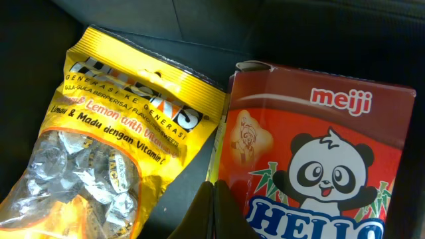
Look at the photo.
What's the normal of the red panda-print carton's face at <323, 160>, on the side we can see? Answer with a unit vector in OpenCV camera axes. [-0.02, -0.03, -1.00]
